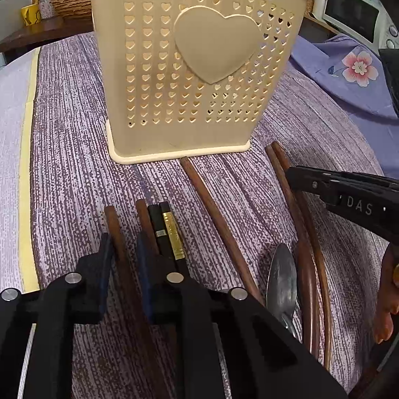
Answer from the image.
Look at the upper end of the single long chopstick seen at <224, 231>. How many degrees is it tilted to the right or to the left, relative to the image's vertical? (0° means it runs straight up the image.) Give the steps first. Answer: Ends: upper <181, 157>; lower <259, 307>
Result: 27° to the left.
